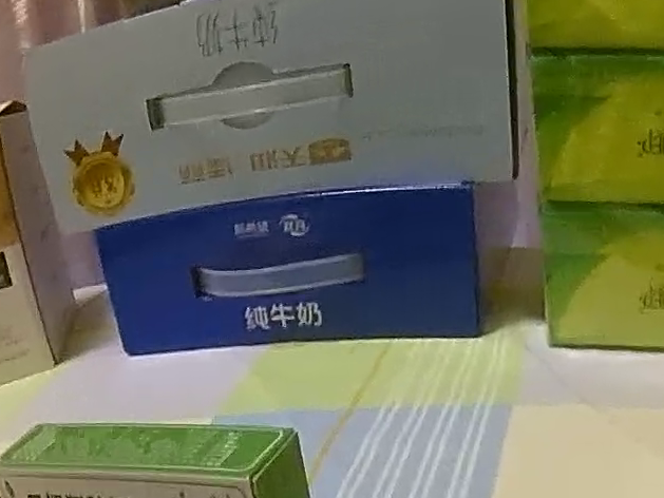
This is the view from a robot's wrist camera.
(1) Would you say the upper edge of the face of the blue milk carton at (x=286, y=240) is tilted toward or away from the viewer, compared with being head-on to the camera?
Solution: Toward
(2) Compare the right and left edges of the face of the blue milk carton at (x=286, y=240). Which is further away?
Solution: Left
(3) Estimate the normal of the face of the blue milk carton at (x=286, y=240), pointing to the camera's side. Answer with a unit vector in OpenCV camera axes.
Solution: (-0.28, 0.22, -0.93)
